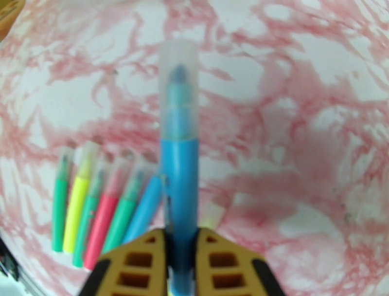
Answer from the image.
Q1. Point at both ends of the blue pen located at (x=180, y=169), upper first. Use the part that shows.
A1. (x=180, y=39) and (x=181, y=295)

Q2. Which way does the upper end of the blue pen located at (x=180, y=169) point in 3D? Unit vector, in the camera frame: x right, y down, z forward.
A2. (0.01, -0.99, -0.17)

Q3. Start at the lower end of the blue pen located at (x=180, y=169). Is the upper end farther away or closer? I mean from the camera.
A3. closer

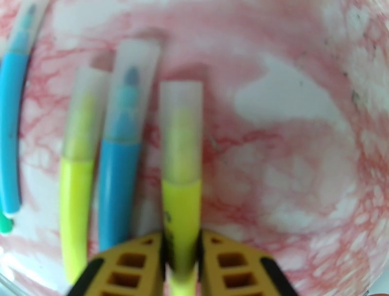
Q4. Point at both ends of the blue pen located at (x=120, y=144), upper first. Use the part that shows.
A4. (x=141, y=37) and (x=113, y=252)

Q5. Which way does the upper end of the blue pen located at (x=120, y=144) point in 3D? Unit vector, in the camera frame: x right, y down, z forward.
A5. (0.17, -0.98, -0.11)

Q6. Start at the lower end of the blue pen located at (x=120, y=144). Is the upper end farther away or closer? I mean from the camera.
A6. closer

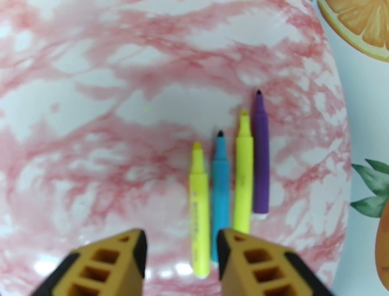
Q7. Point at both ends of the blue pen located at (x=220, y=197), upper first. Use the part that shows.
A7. (x=222, y=130) and (x=215, y=262)

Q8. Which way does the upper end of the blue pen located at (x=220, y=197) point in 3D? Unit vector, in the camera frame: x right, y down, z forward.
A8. (0.03, -0.99, 0.11)

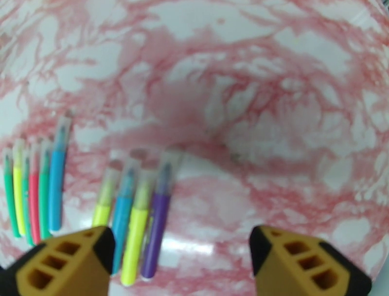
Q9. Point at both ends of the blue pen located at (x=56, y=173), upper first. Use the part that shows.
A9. (x=65, y=115) and (x=55, y=231)

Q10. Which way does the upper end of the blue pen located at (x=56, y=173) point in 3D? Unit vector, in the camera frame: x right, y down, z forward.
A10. (0.18, -0.98, 0.02)

